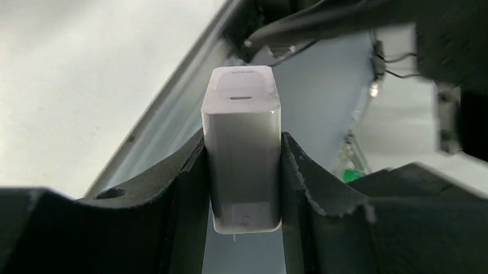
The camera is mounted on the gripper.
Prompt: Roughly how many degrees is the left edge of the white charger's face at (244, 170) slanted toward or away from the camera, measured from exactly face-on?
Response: Toward by 2 deg

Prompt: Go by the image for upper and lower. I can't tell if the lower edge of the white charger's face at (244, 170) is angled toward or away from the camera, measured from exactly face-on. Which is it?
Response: Away

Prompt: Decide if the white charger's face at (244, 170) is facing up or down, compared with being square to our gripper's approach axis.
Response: Up

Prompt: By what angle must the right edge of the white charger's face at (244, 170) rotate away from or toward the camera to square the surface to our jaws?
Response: Turn it toward the camera by 5 deg

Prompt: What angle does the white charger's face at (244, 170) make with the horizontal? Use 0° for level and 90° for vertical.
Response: 48 deg

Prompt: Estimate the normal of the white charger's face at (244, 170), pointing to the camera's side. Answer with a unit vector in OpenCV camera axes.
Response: [0.02, 0.47, -0.88]

